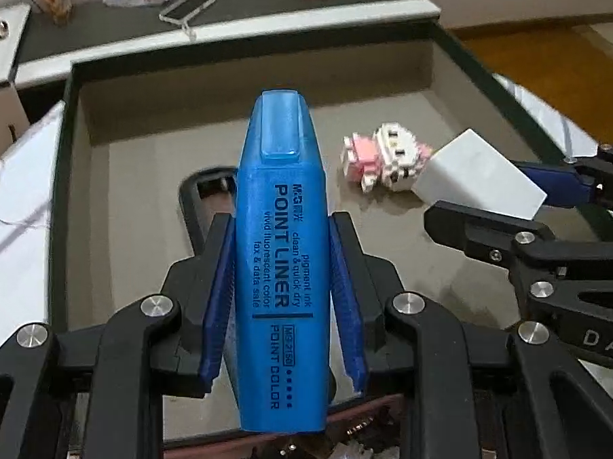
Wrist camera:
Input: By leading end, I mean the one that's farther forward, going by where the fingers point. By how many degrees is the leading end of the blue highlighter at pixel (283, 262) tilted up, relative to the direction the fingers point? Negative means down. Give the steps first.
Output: Ends: upper (280, 89); lower (286, 433)
Axis, lower to upper (right, down, forward): [-0.04, -0.96, 0.28]
Fingers: [-0.08, -0.51, 0.86]
Result: 43
